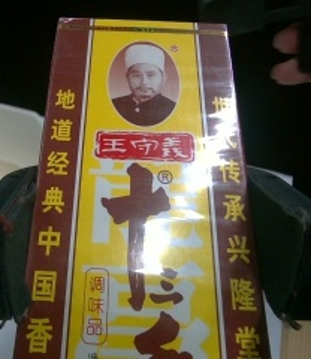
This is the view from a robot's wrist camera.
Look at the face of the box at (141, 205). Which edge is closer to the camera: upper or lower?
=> lower
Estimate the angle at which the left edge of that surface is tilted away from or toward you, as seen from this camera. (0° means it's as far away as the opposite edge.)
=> toward by 7 degrees
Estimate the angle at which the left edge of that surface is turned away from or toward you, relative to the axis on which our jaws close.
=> toward by 1 degree
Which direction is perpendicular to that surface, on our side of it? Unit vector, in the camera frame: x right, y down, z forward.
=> [0.15, -0.39, -0.91]
